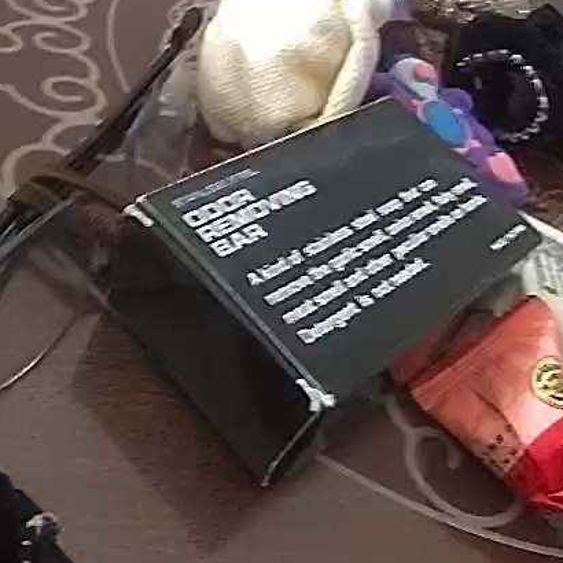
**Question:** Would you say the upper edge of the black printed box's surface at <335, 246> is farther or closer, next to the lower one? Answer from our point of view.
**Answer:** Farther

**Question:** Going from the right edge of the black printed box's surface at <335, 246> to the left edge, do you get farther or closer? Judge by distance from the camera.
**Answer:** Closer

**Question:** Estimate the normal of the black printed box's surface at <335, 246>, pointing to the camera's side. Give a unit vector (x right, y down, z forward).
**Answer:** [0.37, -0.64, -0.68]

